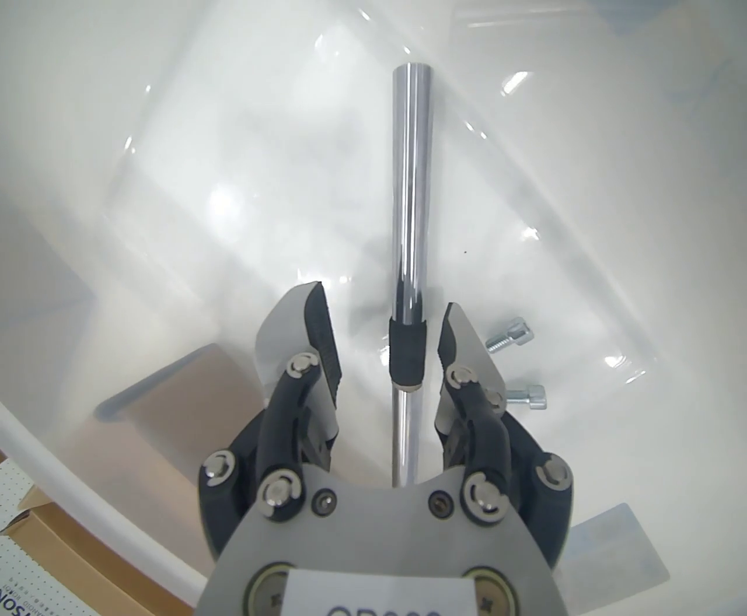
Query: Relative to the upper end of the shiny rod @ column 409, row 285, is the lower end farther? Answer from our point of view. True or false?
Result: true
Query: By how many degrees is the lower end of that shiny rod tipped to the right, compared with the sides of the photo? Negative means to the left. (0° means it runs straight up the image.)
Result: -1
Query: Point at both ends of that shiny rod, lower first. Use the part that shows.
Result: column 405, row 486 and column 412, row 62
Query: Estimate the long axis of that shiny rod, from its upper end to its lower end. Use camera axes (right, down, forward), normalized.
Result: (0.02, 0.94, 0.33)
